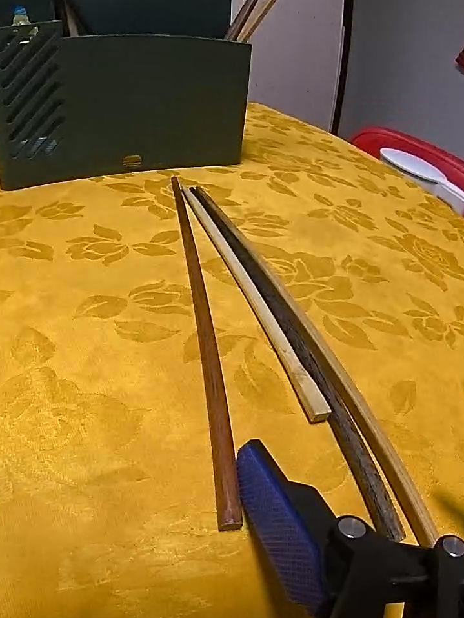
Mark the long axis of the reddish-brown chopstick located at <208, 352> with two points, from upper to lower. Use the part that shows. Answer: <173, 177> and <230, 529>
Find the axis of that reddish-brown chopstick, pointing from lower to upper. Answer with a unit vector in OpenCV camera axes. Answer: (-0.17, -0.64, 0.75)
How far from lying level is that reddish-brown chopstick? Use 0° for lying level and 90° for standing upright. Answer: 0°
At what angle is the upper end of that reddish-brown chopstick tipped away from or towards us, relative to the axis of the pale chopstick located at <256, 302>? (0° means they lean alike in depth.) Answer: Away from us by 3°
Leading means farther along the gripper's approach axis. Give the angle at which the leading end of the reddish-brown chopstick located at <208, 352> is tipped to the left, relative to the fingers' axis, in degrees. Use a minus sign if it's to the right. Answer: -4
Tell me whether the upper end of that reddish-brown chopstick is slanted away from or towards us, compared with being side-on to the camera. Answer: Away from us
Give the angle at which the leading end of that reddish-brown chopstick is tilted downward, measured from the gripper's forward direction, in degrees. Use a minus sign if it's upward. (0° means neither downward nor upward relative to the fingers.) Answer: -30
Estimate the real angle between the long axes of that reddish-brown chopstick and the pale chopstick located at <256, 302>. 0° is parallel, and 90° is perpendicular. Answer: 10°
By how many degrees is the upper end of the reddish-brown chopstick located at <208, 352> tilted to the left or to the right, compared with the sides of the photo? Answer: To the left by 9°
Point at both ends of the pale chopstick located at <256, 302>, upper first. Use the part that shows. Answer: <182, 189> and <320, 421>
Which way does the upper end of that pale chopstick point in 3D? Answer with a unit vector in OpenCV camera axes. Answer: (-0.33, -0.63, 0.70)
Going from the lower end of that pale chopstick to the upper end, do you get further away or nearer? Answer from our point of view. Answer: Further away
